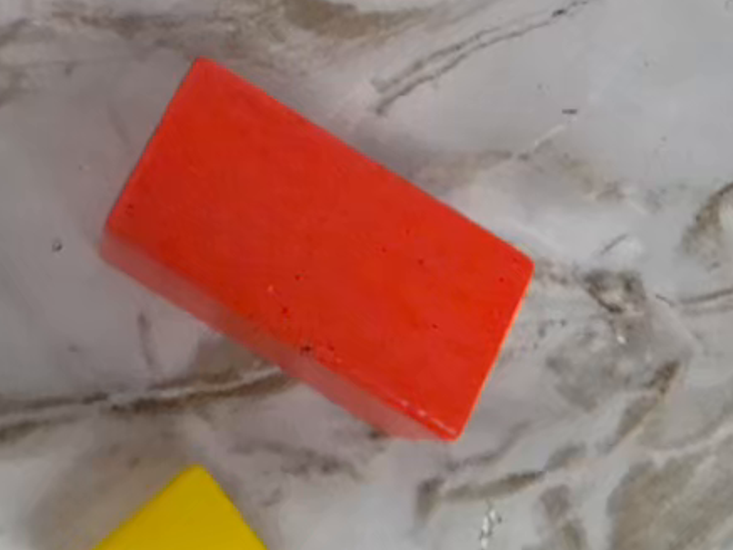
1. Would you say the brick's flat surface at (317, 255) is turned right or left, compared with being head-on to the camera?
Right.
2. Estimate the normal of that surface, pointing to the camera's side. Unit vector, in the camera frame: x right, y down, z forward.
[0.26, -0.11, -0.96]
